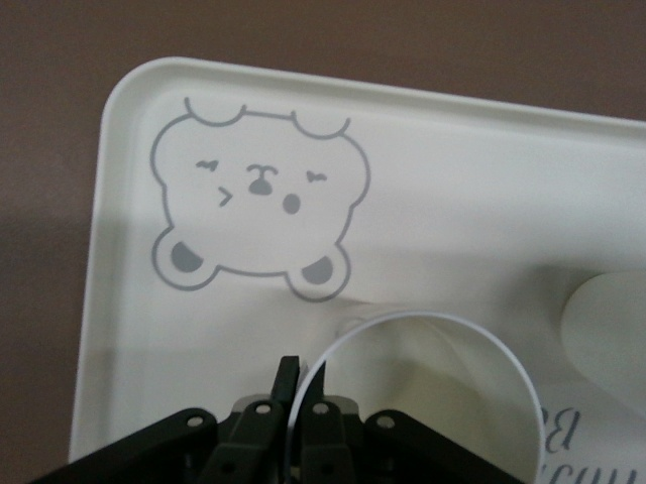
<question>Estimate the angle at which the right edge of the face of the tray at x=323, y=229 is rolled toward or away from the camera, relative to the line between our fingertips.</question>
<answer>5 degrees away from the camera</answer>
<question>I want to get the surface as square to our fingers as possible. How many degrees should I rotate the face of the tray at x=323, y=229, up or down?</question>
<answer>turn it 4 degrees down</answer>
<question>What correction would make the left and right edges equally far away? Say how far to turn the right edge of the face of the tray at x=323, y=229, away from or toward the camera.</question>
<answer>turn it 4 degrees toward the camera</answer>
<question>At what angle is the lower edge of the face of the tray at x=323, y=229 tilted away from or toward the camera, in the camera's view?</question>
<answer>1 degree toward the camera</answer>
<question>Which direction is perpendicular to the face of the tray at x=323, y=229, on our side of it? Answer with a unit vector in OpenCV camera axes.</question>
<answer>[0.07, 0.01, -1.00]</answer>
